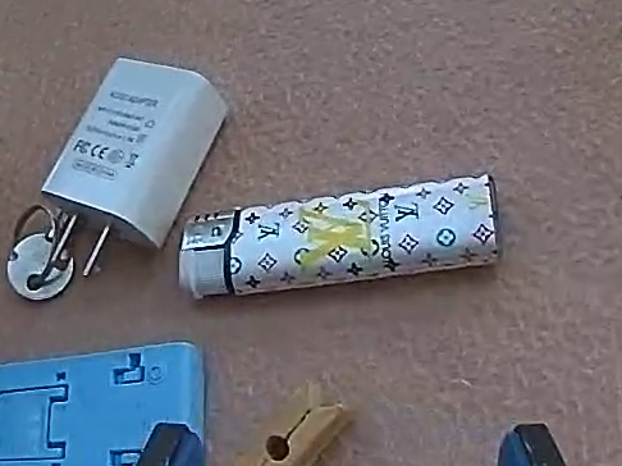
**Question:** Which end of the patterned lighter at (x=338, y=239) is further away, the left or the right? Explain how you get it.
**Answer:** Ends: left (x=178, y=265); right (x=497, y=213)
Axis, right to left (right, down, forward): [-0.95, 0.16, 0.25]
Result: The left end.

